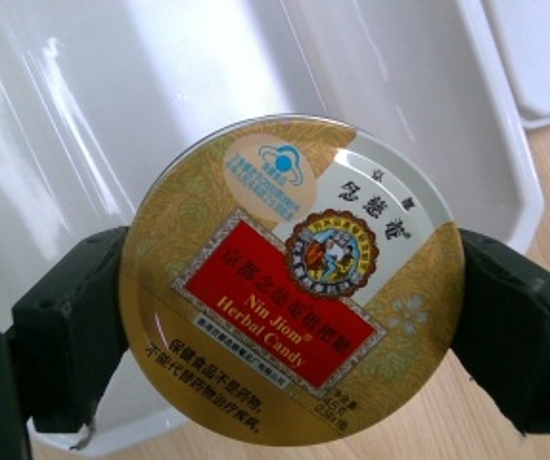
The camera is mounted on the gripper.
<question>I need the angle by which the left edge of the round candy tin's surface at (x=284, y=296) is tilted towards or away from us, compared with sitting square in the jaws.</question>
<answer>1 deg towards</answer>
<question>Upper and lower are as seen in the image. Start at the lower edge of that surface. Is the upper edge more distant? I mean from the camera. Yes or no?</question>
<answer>No</answer>
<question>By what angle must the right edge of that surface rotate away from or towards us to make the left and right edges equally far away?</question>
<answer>Turn it 7 deg towards us</answer>
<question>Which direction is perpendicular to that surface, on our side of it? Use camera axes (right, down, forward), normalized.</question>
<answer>[0.09, 0.20, -0.98]</answer>
